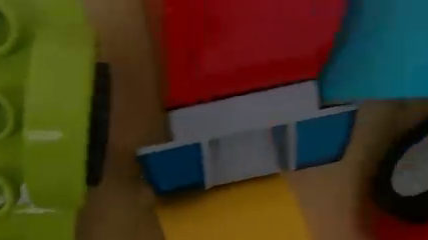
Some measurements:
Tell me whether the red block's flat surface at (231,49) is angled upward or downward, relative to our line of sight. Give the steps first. Normal (right, down, forward): (0.21, 0.29, -0.93)
Result: Downward.
